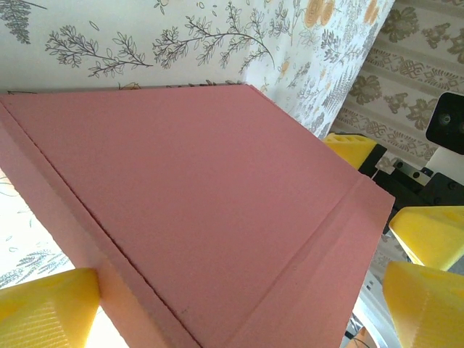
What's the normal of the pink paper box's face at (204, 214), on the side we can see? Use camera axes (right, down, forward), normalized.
[0.40, -0.73, -0.55]

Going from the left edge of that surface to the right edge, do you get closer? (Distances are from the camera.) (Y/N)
N

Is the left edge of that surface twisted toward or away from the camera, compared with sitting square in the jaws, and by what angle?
25° toward.

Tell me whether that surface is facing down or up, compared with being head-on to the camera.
Up.

